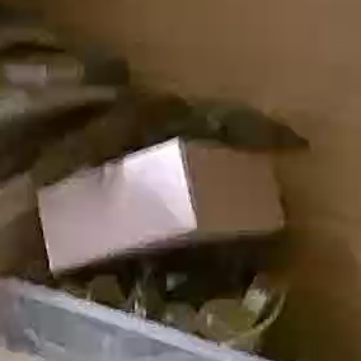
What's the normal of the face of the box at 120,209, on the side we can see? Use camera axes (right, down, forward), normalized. [-0.53, 0.04, -0.85]
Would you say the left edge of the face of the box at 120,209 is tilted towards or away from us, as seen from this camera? away from us
